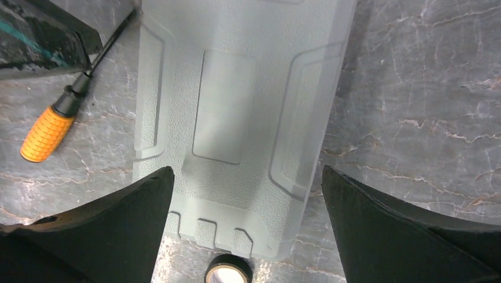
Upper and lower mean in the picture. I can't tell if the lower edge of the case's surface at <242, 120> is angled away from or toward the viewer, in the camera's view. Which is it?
Away
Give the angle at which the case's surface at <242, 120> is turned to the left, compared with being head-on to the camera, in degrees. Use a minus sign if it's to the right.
12
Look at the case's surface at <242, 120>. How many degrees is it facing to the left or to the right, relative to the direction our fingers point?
Left by 12°
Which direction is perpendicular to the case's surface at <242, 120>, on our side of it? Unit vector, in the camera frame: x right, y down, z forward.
(-0.17, 0.23, -0.96)
